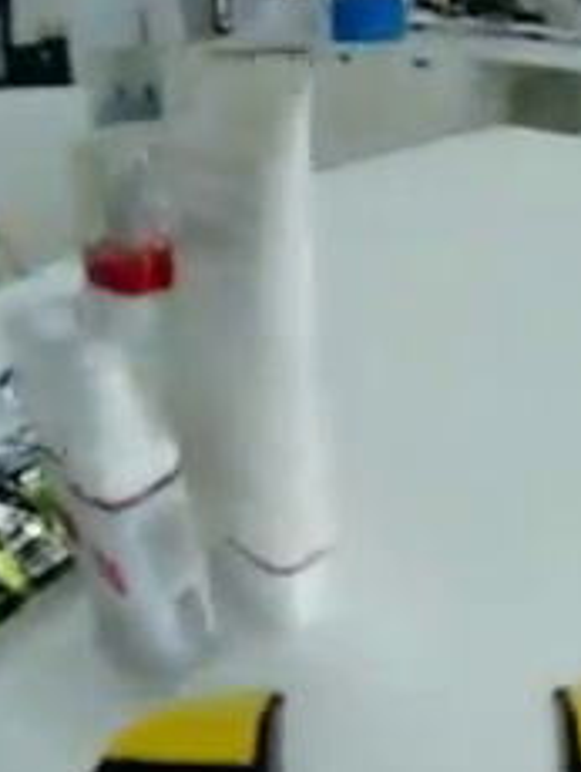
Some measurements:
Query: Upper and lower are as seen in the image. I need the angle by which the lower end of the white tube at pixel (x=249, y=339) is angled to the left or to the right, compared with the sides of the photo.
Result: Right by 5 degrees.
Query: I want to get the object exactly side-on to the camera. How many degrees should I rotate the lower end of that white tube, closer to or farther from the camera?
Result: Turn it closer to the camera by 32 degrees.
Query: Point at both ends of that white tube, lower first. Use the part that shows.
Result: (x=285, y=623) and (x=231, y=53)
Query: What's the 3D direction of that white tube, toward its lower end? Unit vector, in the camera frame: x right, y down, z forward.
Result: (0.06, 0.85, 0.52)
